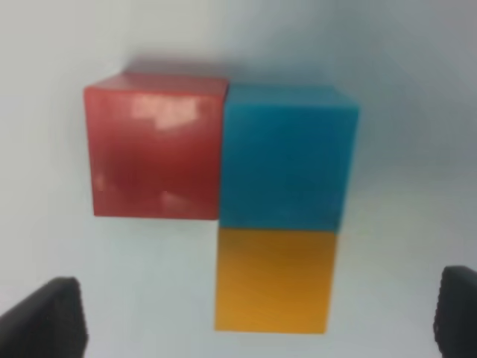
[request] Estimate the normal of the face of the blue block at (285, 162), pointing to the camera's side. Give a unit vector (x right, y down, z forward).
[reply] (-0.01, 0.34, -0.94)
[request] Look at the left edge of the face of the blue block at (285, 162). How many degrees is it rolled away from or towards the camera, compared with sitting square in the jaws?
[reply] away from the camera by 2°
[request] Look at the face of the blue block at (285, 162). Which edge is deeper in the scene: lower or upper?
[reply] the lower edge
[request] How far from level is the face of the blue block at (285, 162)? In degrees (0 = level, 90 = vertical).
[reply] 0°
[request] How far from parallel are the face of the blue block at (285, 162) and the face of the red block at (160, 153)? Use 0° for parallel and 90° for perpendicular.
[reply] 2°
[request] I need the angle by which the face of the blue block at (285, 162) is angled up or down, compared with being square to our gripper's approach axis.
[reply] up by 3°
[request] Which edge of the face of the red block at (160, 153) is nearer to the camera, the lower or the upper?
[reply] the upper edge
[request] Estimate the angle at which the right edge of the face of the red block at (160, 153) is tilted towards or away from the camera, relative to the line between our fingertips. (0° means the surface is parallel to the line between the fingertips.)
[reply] towards the camera by 1°
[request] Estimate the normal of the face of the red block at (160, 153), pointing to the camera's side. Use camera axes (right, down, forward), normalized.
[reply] (0.02, 0.34, -0.94)
